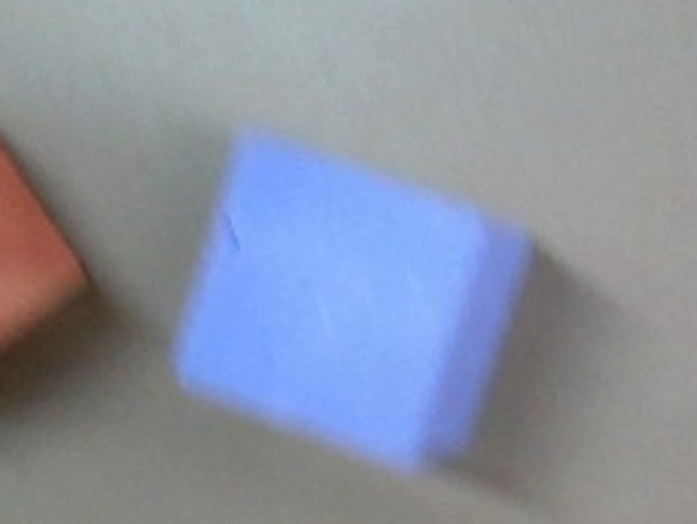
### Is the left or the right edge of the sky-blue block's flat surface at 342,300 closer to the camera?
Right

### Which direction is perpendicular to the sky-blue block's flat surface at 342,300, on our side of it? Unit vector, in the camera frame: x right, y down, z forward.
x=-0.33, y=-0.04, z=-0.94

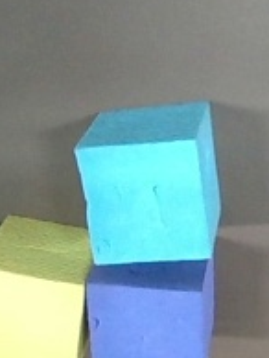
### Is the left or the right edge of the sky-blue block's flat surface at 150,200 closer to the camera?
Right

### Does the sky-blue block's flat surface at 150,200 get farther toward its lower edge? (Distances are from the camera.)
Yes

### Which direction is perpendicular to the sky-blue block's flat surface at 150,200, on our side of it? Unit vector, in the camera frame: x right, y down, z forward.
x=-0.18, y=0.39, z=-0.90

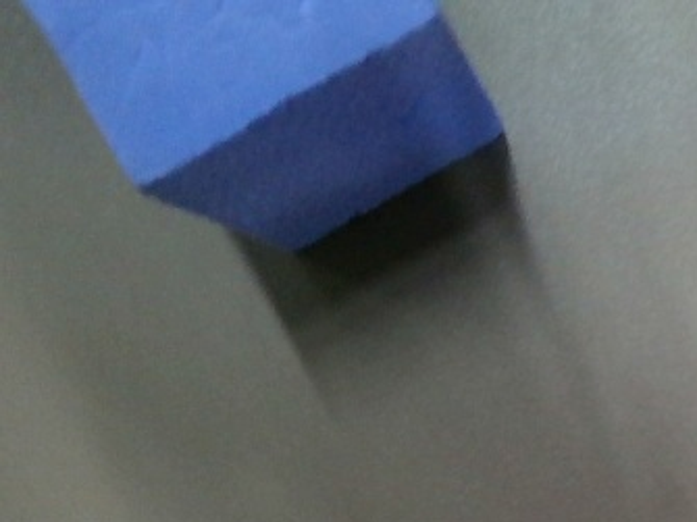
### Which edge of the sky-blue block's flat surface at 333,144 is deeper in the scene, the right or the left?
Right

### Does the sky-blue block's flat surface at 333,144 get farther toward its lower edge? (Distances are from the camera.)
Yes

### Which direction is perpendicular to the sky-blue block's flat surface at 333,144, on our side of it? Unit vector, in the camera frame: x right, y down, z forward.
x=0.44, y=0.85, z=-0.29

